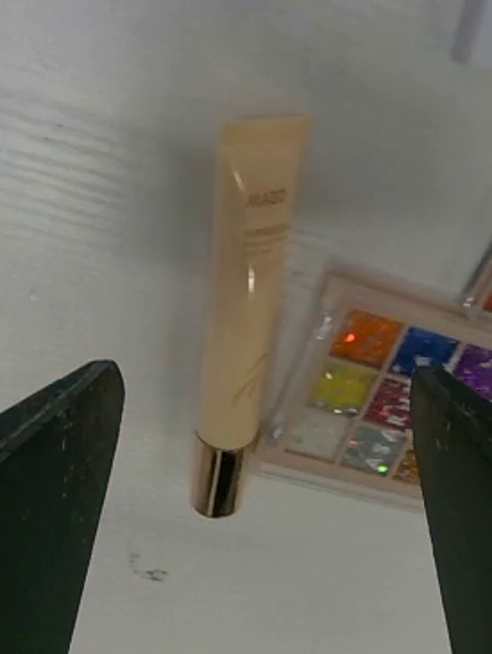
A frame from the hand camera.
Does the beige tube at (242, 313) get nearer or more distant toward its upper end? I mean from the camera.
nearer
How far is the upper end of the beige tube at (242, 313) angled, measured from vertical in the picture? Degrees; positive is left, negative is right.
-7
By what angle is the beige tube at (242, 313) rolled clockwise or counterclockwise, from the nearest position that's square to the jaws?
clockwise by 9 degrees
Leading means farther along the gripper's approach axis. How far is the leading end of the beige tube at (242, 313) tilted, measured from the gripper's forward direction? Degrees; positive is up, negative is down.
64
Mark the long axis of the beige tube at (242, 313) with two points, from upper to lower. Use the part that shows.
(268, 111) and (215, 518)
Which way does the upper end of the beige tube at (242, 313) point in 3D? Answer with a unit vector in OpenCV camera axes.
x=0.12, y=-0.88, z=-0.46
